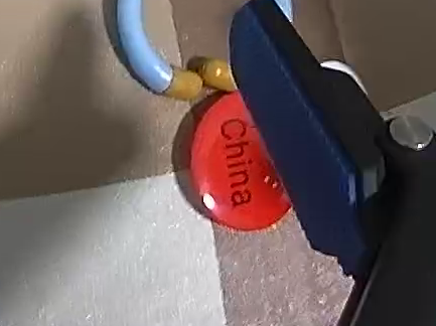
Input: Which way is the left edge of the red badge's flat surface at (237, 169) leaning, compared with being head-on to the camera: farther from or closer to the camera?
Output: closer
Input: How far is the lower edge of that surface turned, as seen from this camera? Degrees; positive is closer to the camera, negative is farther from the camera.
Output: 7
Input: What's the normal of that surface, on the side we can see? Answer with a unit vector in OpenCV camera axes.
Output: (0.54, -0.11, -0.83)
